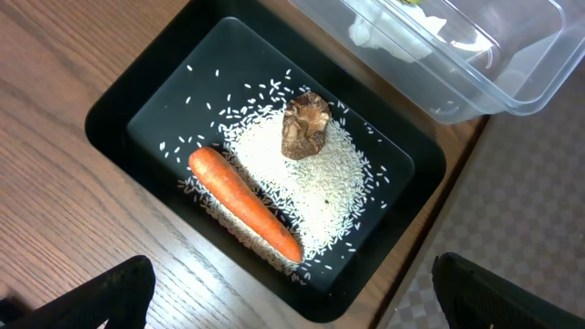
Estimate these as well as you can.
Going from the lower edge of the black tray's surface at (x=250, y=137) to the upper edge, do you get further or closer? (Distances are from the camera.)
Further
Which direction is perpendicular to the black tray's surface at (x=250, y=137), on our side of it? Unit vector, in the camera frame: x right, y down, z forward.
(0.04, -0.09, -1.00)
